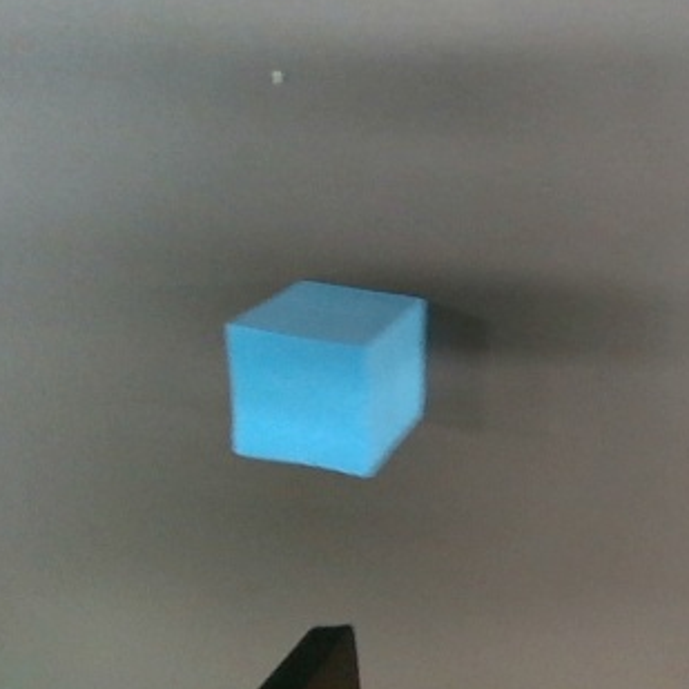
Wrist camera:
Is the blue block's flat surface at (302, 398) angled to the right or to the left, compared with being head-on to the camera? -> To the left
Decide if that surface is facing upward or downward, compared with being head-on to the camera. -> Downward
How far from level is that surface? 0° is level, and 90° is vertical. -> 3 deg
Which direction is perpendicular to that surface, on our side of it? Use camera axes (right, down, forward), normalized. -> (-0.42, 0.32, -0.85)
